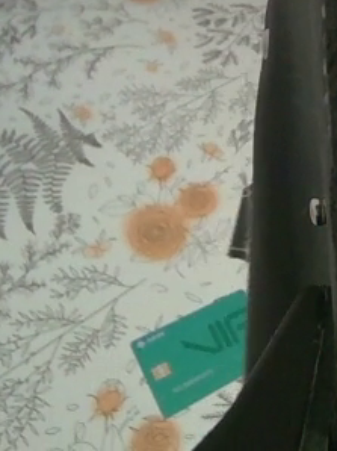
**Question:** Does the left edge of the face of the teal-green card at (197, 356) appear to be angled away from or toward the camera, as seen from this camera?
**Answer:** Toward

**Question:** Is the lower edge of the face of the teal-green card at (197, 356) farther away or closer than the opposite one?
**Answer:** Closer

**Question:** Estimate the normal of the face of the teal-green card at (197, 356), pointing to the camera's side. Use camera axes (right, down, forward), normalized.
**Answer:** [0.11, -0.49, -0.87]

